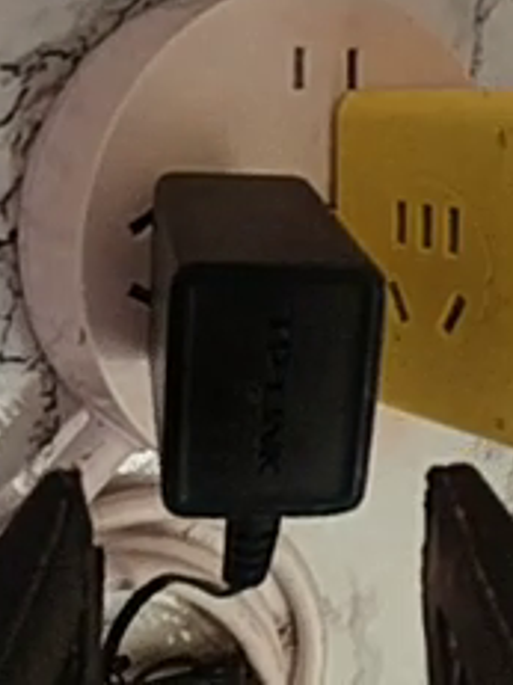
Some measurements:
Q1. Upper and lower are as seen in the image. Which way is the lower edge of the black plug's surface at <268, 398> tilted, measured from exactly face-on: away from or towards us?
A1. Away.

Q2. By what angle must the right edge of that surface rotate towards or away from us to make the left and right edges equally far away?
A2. Turn it towards us by 7 degrees.

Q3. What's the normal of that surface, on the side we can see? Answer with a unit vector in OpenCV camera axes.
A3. x=0.10, y=0.32, z=-0.94

